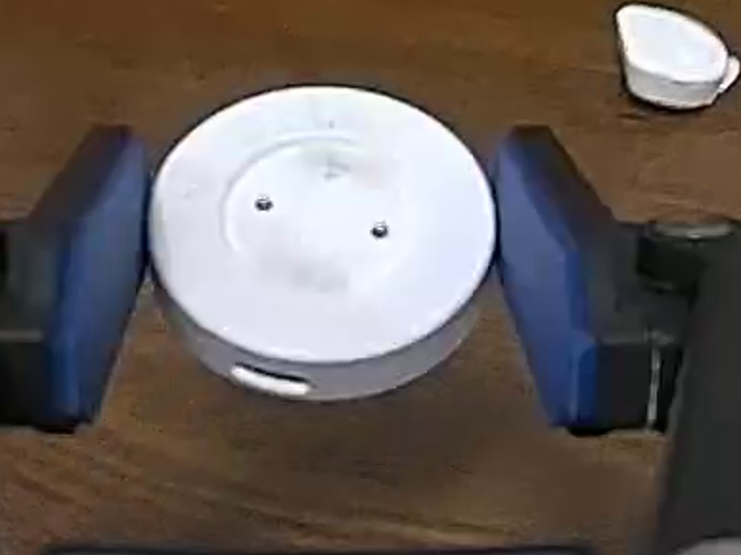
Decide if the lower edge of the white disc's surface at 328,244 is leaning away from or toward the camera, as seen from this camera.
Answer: toward
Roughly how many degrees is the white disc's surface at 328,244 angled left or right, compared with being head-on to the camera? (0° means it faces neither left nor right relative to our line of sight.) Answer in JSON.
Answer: {"direction": "left", "degrees": 3}
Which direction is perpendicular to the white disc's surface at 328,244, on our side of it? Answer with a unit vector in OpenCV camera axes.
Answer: (-0.02, -0.57, -0.82)
